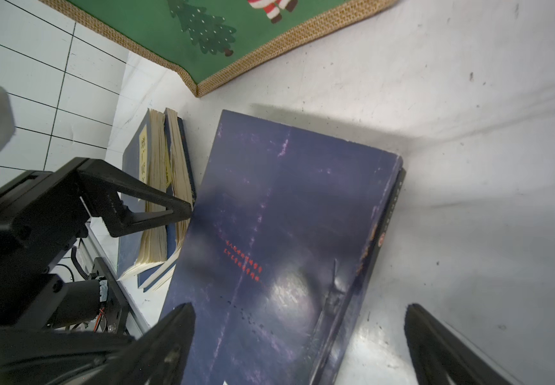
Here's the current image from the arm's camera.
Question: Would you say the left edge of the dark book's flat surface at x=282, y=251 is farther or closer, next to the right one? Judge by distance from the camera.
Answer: Farther

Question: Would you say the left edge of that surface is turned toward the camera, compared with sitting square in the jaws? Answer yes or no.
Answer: No

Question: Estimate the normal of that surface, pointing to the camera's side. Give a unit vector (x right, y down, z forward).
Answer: (-0.61, -0.12, -0.78)

